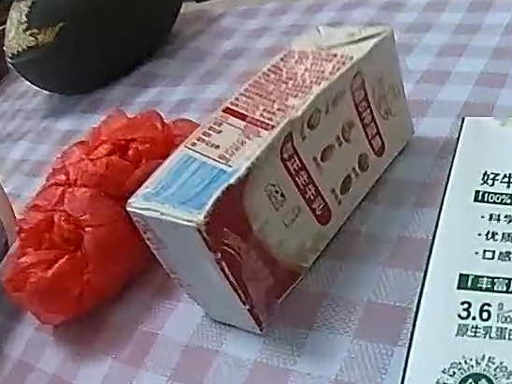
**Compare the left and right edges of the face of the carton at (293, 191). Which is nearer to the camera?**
left

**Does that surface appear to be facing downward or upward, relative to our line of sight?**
down

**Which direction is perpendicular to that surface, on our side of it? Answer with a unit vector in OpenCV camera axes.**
[0.71, 0.13, -0.69]

